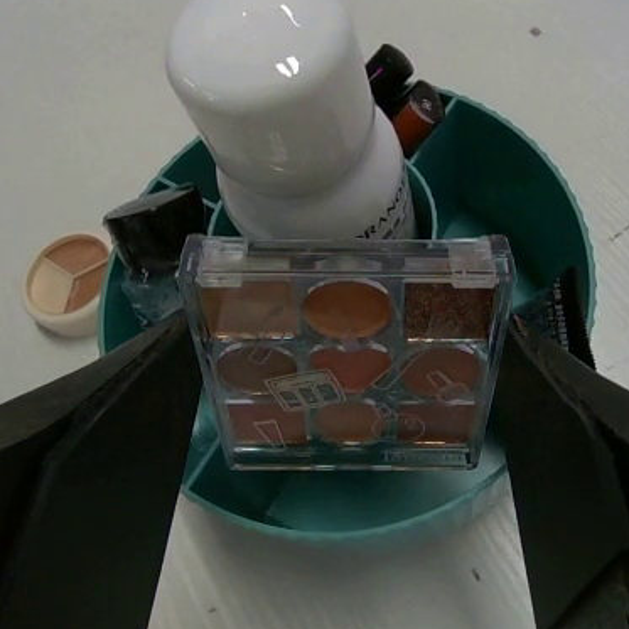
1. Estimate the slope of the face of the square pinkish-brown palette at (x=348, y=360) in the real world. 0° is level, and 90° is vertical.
66°
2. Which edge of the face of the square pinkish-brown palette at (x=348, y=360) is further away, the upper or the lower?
lower
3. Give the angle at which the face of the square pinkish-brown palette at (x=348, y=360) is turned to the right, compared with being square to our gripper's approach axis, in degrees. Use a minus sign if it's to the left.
1
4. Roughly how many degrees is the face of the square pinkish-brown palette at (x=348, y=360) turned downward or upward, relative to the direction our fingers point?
12° up
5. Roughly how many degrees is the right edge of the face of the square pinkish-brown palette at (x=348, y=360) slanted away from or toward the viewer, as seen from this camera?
2° toward
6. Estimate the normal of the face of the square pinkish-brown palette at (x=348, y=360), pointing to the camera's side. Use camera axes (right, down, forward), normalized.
[-0.07, 0.69, -0.72]
